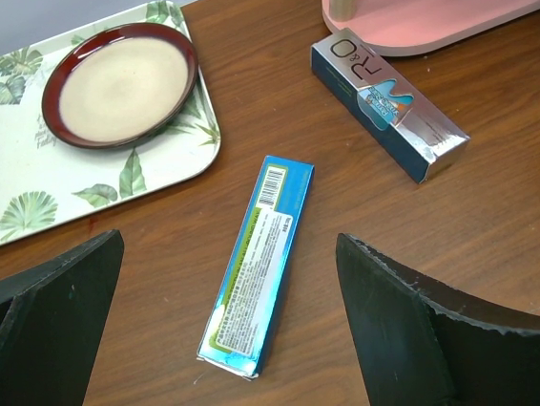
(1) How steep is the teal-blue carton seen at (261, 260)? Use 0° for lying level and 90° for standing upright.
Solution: 0°
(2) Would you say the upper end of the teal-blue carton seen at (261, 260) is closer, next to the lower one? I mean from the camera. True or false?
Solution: False
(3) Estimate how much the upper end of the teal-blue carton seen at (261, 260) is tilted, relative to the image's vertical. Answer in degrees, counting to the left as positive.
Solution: -15
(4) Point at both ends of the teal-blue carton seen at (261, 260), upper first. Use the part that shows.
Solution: (289, 158) and (230, 373)
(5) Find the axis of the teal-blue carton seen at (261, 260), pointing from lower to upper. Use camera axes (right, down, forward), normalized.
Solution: x=0.25, y=-0.90, z=0.35
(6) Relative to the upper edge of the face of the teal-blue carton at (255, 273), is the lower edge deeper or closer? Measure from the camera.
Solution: Closer
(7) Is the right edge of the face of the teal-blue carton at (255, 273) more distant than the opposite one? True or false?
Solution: False
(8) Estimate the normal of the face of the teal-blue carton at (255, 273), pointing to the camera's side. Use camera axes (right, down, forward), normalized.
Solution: x=-0.10, y=-0.39, z=-0.91
